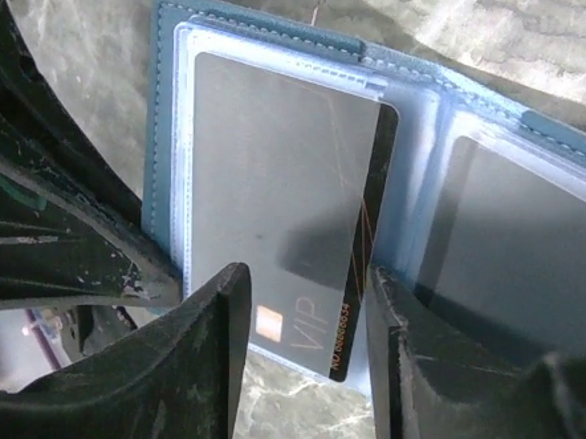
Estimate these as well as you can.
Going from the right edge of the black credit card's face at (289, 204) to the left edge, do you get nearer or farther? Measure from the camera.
Farther
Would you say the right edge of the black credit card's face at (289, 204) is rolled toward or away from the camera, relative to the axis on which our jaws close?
Toward
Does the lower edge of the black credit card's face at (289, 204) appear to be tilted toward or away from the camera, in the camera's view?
Away
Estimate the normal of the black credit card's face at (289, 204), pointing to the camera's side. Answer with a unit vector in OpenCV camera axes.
x=-0.49, y=0.42, z=-0.77
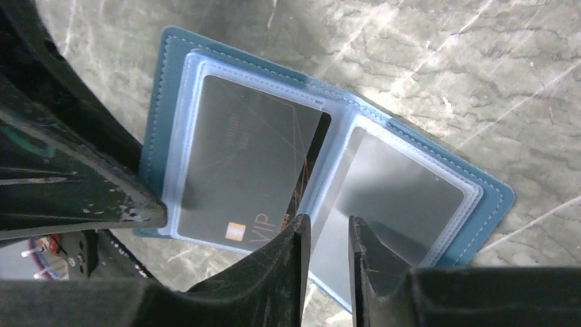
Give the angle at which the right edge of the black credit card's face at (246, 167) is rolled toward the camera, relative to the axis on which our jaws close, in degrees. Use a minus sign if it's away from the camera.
-2
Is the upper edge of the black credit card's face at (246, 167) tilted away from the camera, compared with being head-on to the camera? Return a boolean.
False
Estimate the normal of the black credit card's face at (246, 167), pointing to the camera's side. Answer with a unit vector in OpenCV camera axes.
x=-0.10, y=0.41, z=-0.90
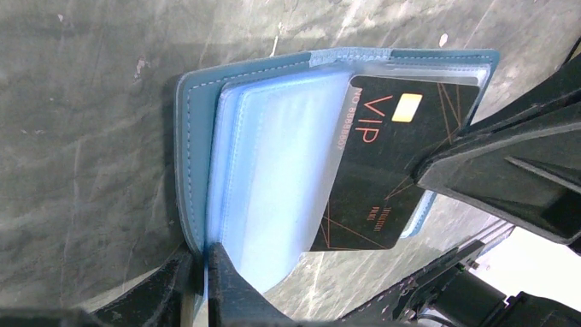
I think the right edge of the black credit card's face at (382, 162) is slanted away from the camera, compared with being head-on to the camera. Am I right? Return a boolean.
True
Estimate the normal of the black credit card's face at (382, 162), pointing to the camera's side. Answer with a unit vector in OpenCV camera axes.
x=0.31, y=0.53, z=-0.79
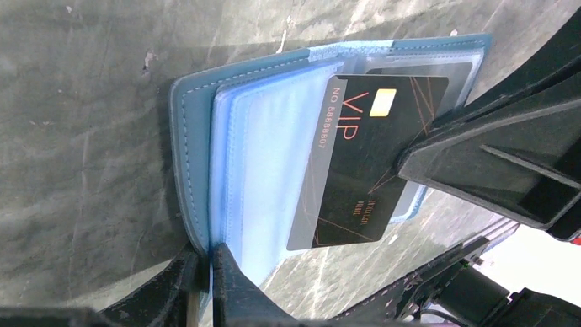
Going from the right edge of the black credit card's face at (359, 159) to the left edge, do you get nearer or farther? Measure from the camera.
Nearer
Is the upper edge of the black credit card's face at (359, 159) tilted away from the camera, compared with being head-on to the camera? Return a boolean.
False
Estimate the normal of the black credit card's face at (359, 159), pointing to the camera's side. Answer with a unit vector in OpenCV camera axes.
x=0.43, y=0.47, z=-0.77
